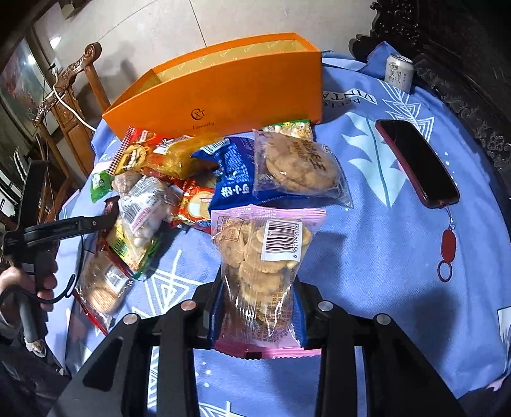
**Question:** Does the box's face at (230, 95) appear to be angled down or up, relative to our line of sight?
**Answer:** down

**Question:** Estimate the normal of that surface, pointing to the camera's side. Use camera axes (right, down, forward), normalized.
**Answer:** x=-0.01, y=0.85, z=-0.52

